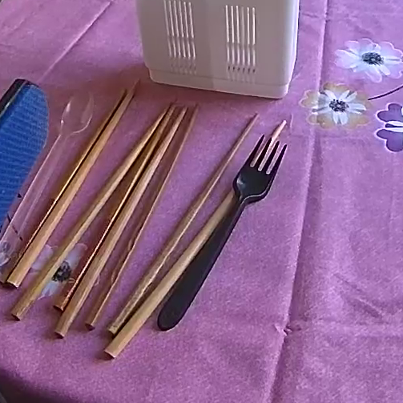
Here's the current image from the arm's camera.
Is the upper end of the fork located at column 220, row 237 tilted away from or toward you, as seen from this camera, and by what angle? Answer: away from me by 28 degrees
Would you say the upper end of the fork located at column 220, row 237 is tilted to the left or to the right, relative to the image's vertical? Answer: to the right
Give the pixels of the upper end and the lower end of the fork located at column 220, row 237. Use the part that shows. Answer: column 279, row 142 and column 158, row 328
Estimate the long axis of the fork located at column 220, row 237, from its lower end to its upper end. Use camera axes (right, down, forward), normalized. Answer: x=0.49, y=-0.73, z=0.48
